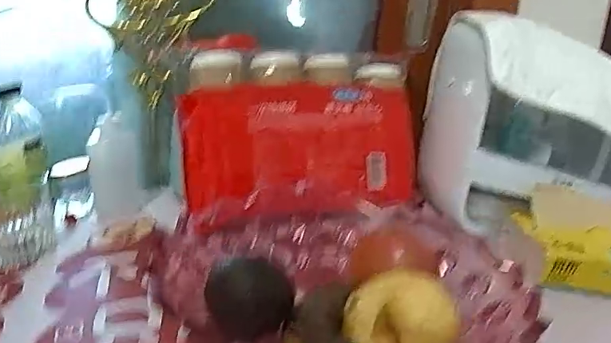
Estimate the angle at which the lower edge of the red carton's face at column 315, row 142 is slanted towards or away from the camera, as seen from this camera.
towards by 5°

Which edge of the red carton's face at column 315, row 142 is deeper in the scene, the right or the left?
right

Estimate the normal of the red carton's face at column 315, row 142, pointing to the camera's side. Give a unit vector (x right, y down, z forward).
[0.44, -0.03, -0.90]

